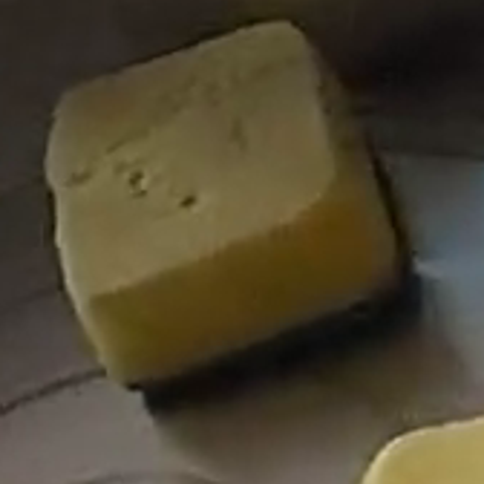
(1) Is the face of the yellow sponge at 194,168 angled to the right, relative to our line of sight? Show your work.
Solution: Normal (right, down, forward): [-0.51, -0.54, -0.67]
Result: No
